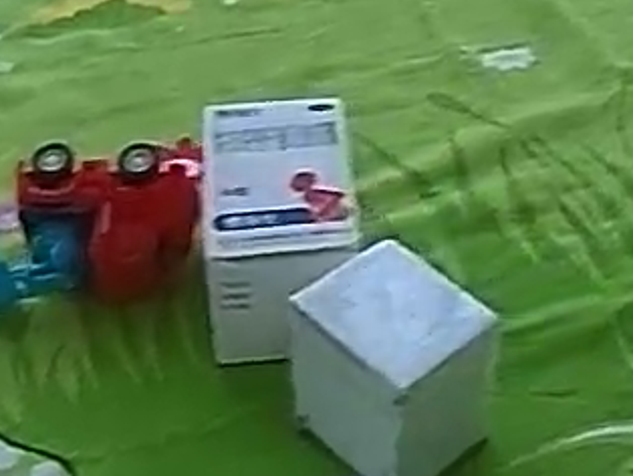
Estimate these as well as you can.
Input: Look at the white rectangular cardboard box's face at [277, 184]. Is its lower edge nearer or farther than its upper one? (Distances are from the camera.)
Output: nearer
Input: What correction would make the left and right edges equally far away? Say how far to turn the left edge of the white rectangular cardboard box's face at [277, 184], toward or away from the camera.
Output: turn it toward the camera by 4 degrees
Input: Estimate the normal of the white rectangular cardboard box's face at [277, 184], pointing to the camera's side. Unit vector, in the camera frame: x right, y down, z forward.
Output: (-0.03, -0.74, -0.67)
